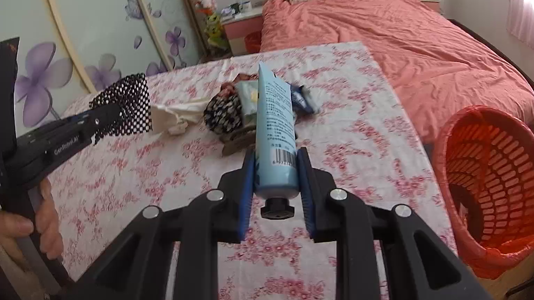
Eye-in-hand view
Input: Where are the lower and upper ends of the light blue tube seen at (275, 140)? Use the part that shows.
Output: (277, 218) and (273, 61)
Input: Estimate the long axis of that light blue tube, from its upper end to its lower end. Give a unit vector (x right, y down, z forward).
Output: (0.00, 0.86, -0.50)
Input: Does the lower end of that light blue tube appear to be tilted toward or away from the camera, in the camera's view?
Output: Toward
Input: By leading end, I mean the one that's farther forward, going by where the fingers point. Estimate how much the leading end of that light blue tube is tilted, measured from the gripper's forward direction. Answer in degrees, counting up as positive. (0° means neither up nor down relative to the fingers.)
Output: 33
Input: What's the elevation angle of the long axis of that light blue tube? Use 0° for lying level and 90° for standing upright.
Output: 9°
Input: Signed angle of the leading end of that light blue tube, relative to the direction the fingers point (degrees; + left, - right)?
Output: 2
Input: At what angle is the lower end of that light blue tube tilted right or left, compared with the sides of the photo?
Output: Right by 2°
